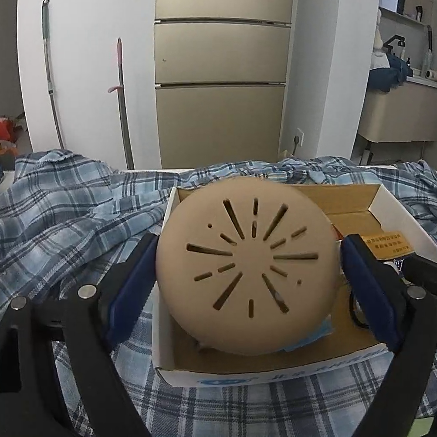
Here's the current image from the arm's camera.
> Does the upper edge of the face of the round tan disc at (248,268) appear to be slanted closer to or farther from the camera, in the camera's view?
farther
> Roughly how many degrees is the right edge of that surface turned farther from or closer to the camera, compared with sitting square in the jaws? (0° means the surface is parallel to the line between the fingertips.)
2° farther
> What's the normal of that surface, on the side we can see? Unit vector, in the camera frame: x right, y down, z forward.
x=-0.07, y=-0.37, z=-0.93
